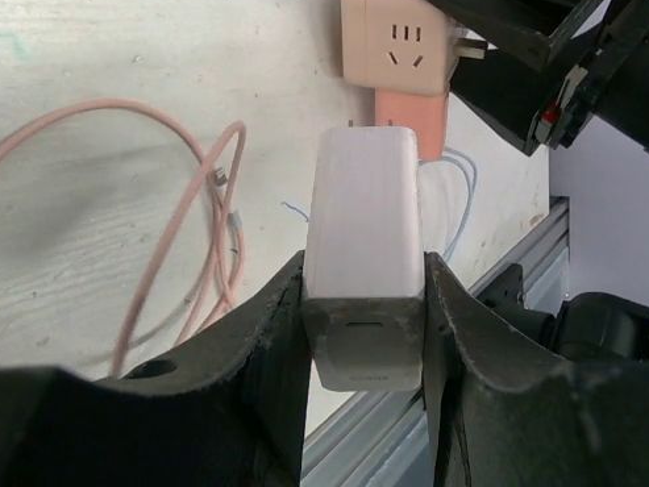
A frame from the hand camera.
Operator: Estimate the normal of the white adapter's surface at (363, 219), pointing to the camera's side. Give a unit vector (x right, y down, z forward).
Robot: (-0.16, -0.50, -0.85)
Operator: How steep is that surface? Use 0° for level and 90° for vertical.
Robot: 68 degrees
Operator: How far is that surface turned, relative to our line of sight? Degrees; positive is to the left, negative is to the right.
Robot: 6
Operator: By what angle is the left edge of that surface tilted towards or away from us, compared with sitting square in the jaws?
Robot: 3 degrees away from us
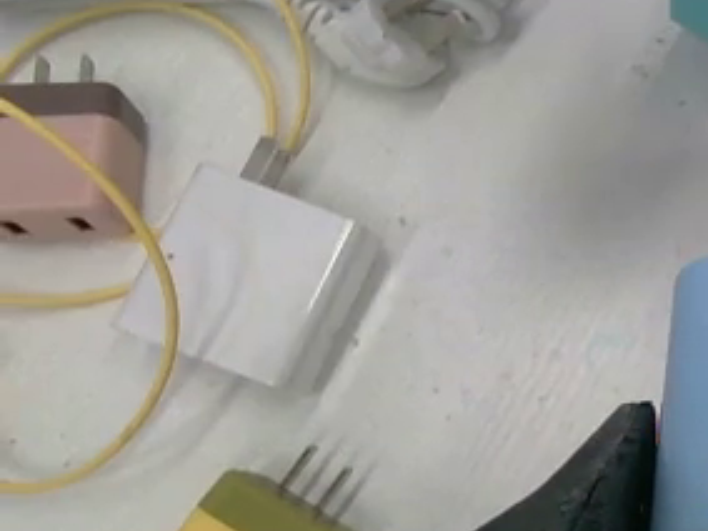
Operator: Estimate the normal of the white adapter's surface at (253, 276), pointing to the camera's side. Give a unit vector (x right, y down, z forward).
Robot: (-0.20, -0.26, -0.94)
